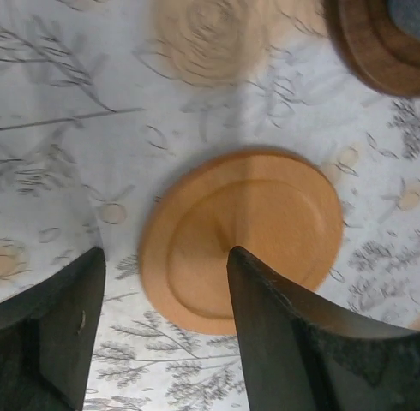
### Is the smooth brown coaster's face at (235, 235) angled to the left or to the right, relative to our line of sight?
Right

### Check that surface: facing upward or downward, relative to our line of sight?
Down

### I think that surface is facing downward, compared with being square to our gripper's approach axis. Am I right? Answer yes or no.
No

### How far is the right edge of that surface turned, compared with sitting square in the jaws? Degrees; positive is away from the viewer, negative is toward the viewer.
10

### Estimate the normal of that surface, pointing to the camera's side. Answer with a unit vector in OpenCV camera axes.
(0.27, 0.43, -0.86)

